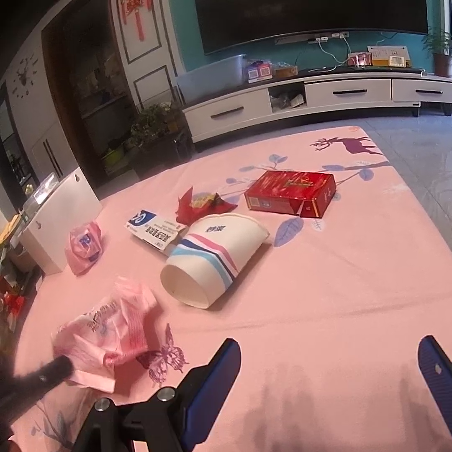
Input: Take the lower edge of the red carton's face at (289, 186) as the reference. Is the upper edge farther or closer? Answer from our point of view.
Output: Farther
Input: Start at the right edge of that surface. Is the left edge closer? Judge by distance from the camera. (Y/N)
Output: N
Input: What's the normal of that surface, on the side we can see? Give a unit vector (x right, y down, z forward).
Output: [-0.36, -0.74, -0.57]
